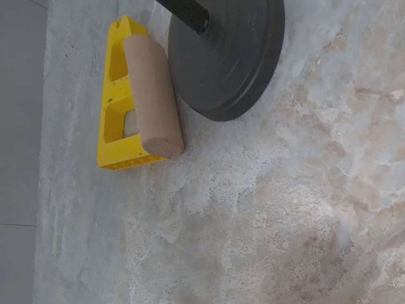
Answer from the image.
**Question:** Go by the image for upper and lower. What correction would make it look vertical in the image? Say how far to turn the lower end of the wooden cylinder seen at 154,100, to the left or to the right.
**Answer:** Turn it 10 deg left.

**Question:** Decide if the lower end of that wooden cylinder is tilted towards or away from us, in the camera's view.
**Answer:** Towards.

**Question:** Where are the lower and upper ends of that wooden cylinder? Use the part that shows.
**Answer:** 164,157 and 143,35

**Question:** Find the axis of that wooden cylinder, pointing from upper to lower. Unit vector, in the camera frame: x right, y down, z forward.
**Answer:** [0.08, 0.87, -0.48]

